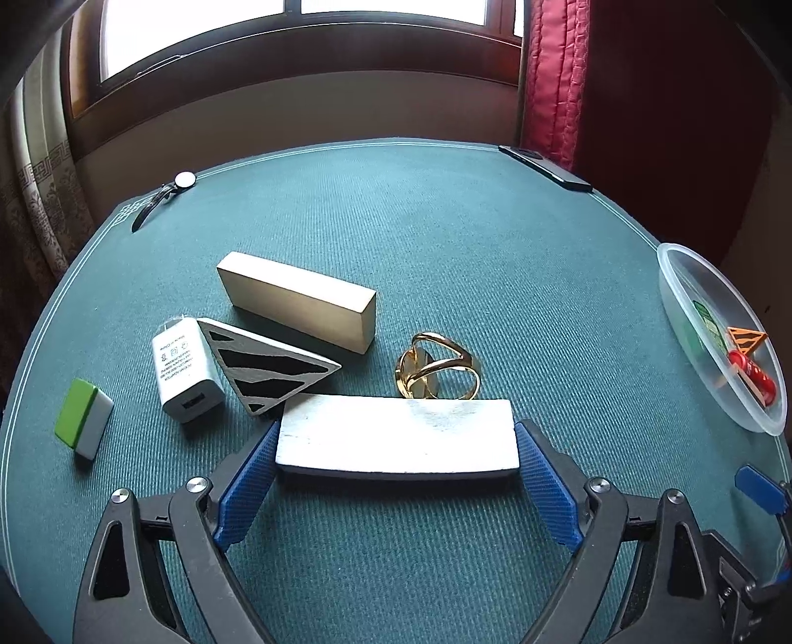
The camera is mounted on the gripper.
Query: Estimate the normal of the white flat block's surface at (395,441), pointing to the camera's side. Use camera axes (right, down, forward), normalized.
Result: [0.04, -0.64, -0.77]
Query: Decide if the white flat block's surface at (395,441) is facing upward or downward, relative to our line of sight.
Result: upward
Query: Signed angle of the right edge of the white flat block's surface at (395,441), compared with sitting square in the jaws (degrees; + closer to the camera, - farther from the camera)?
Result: -2
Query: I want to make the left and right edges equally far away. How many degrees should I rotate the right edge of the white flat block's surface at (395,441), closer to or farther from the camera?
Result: turn it closer to the camera by 3°
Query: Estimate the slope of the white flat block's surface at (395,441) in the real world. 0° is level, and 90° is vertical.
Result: 2°
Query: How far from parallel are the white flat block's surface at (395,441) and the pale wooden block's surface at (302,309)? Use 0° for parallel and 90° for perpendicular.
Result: 87°
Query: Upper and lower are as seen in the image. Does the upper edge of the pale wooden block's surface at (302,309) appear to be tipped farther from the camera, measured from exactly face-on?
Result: no
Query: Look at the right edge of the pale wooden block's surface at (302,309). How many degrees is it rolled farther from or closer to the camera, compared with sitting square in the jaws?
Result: closer to the camera by 22°
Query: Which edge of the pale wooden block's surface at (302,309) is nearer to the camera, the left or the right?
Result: the right edge
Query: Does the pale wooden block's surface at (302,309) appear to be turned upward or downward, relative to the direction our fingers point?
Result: downward
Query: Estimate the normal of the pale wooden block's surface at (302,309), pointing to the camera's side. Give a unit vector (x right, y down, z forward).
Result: [-0.37, 0.67, -0.65]
